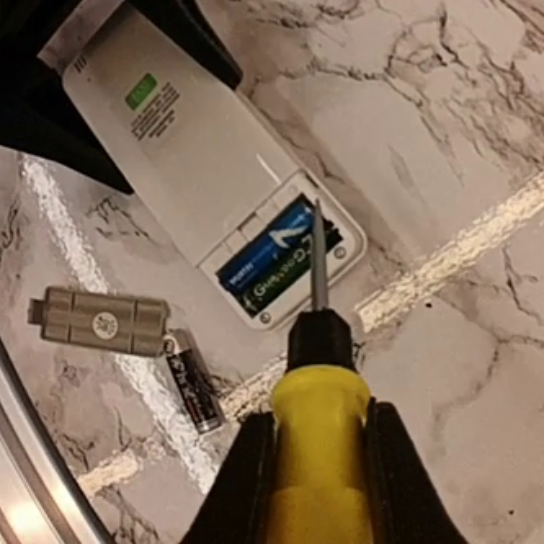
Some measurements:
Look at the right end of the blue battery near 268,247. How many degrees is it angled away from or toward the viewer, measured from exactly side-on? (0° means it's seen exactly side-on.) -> toward the viewer by 17 degrees
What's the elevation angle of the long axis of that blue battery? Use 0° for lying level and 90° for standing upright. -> 17 degrees
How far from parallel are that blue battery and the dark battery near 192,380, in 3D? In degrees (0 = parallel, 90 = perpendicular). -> 74 degrees
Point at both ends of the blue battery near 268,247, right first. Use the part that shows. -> 313,207 and 223,287
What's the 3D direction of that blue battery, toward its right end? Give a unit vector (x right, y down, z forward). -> (0.71, -0.62, -0.32)
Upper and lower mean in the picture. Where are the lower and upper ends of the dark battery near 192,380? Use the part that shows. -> 212,430 and 172,330
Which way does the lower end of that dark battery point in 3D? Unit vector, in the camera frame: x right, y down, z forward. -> (0.37, 0.92, -0.10)
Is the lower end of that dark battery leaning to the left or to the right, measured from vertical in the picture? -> to the right
